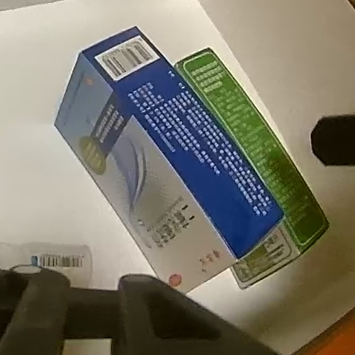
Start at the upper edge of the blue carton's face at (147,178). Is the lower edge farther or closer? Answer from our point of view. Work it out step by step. Normal (right, down, forward): x=-0.67, y=0.42, z=-0.62
Result: farther
